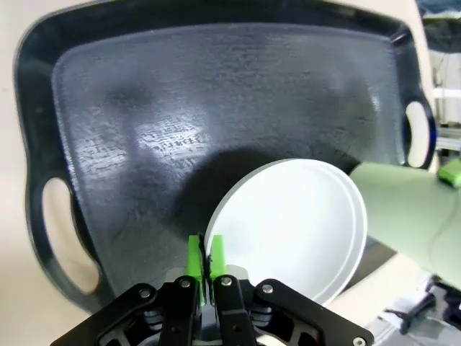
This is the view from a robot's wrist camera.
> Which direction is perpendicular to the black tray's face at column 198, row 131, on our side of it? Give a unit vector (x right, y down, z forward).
(0.38, 0.17, -0.91)
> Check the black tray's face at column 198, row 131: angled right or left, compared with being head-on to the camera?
right
